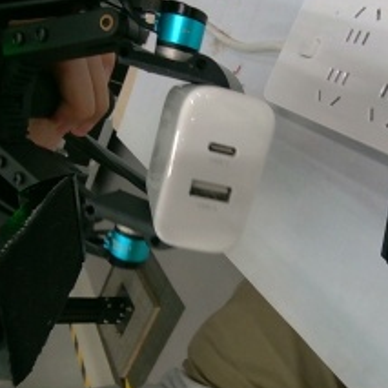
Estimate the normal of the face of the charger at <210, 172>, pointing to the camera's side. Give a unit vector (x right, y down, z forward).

(0.05, 0.27, -0.96)

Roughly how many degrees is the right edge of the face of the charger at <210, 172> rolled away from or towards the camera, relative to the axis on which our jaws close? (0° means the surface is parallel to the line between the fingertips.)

3 degrees away.

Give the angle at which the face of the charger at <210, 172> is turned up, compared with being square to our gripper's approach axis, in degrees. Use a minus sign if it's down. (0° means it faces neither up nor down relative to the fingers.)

2

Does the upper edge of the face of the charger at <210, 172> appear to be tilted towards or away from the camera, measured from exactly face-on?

Towards.

